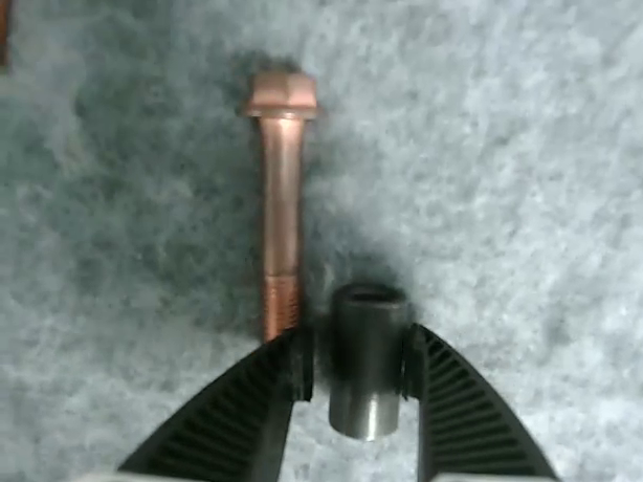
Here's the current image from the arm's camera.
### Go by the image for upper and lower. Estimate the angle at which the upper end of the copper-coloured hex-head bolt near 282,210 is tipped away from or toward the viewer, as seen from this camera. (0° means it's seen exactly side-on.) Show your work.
Ends: upper 281,72; lower 282,340
Axis, lower to upper (right, down, forward): (0.02, -0.98, -0.22)
Result: 10° toward the viewer

